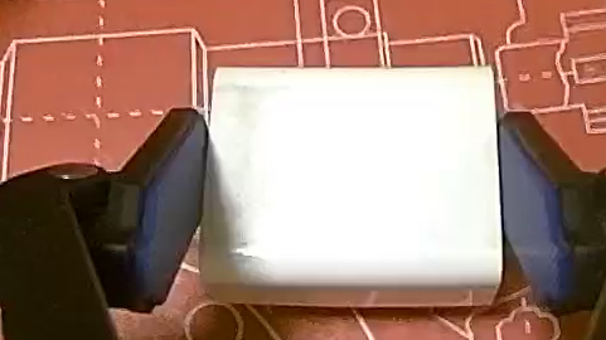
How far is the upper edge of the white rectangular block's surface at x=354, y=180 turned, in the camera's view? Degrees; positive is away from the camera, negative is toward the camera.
14
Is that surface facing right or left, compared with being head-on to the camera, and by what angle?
1 degree left
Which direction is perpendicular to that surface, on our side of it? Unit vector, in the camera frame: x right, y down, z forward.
[-0.07, -0.25, -0.96]
